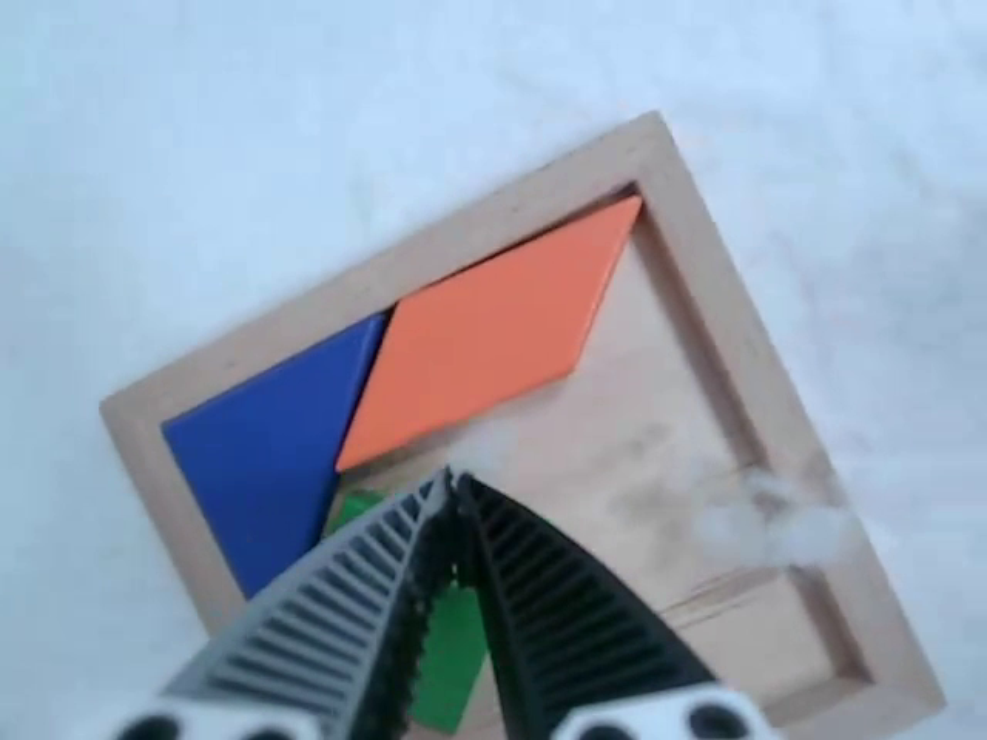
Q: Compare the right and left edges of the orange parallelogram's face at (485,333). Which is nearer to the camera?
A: The right edge
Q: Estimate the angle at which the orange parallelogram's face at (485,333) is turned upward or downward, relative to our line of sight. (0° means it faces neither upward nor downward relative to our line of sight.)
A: Upward by 5 degrees
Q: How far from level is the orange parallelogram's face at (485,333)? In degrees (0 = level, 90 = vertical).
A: 7 degrees
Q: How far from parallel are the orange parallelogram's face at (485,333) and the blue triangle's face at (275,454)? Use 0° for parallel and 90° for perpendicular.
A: 5 degrees
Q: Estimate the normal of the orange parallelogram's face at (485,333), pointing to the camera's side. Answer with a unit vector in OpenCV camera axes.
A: x=-0.13, y=-0.04, z=-0.99
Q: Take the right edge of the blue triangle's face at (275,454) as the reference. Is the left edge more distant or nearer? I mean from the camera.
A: More distant
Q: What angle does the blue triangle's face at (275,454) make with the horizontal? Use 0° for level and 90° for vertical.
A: 3 degrees
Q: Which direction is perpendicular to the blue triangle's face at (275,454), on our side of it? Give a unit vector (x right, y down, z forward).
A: x=-0.11, y=0.04, z=-0.99
